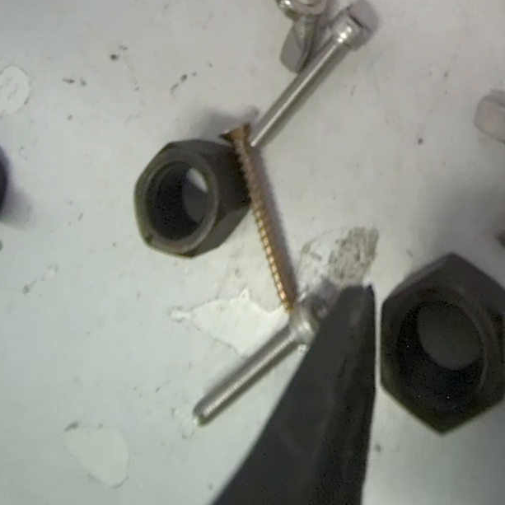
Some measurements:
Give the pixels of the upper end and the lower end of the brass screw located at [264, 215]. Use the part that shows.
[237, 126] and [294, 309]
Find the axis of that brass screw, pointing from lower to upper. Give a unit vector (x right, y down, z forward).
x=-0.36, y=-0.93, z=-0.08
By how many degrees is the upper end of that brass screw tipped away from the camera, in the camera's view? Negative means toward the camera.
-2
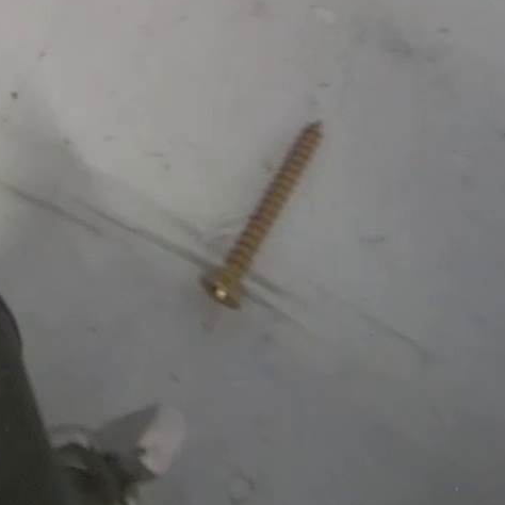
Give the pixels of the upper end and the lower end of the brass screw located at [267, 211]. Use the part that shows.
[319, 122] and [215, 300]
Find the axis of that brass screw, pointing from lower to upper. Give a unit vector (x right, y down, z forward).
x=0.51, y=-0.78, z=0.37
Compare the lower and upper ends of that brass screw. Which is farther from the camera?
Upper
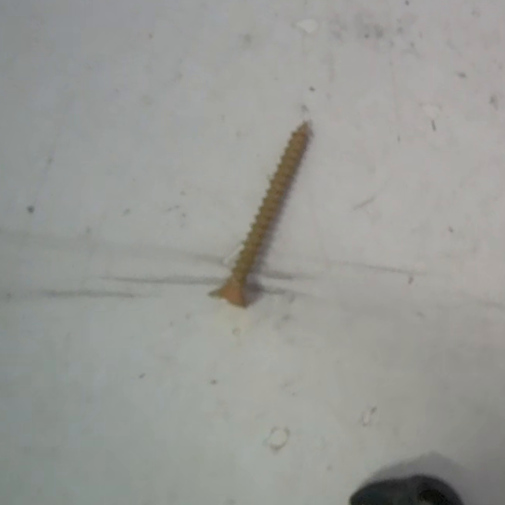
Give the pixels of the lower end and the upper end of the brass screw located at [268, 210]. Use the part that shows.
[227, 302] and [308, 122]
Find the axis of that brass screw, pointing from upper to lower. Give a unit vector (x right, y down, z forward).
x=-0.39, y=0.92, z=-0.09
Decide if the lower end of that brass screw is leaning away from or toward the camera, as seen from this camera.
Toward
